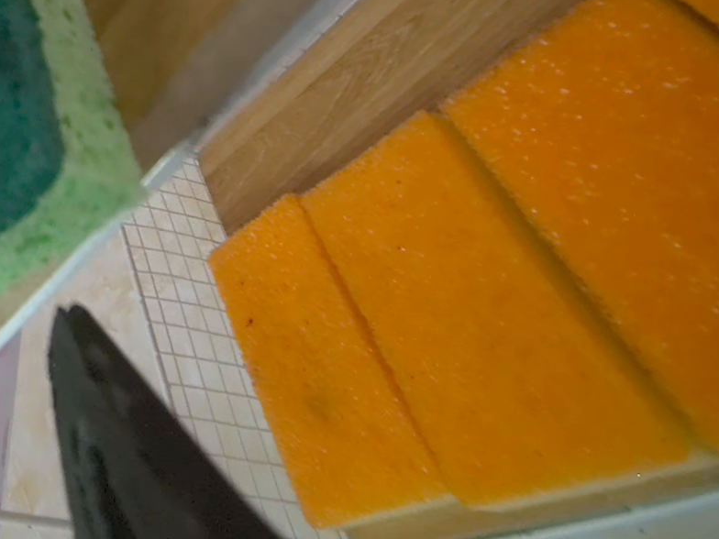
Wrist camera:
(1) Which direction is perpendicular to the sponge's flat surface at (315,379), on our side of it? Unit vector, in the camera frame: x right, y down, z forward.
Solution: x=-0.63, y=-0.04, z=-0.78
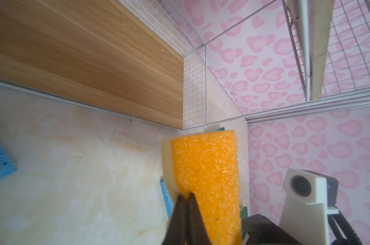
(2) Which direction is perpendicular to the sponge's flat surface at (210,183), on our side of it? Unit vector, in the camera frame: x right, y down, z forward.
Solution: x=0.50, y=-0.07, z=-0.86
